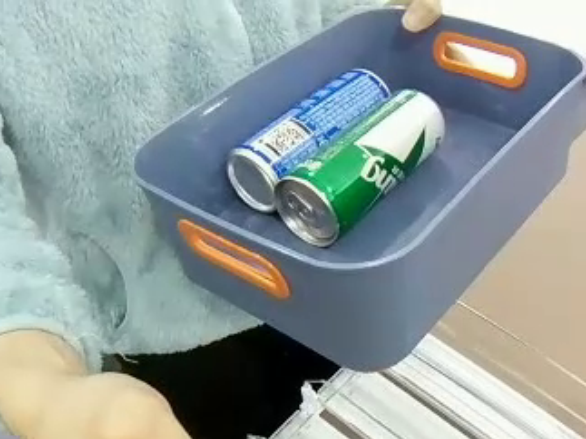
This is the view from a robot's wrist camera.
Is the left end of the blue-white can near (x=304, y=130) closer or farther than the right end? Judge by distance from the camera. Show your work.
Ends: left (x=231, y=187); right (x=379, y=76)
Axis, right to left (right, down, forward): [-0.66, 0.58, -0.48]
Result: Closer

